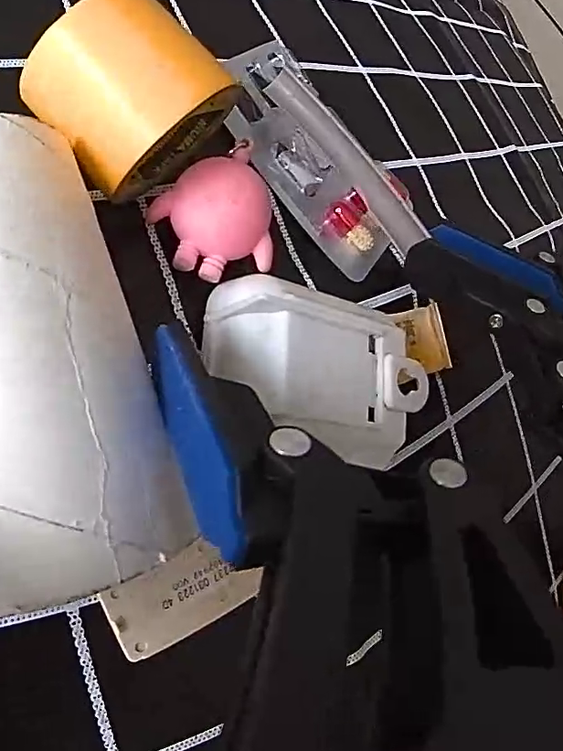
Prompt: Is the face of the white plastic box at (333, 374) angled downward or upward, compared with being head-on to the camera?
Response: upward

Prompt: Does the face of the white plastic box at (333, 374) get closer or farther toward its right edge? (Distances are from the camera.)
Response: farther

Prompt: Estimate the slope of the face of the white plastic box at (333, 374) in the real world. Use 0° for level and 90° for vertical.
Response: 6 deg

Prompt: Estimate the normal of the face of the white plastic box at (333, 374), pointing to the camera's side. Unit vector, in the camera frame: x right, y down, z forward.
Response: [0.64, -0.16, -0.75]

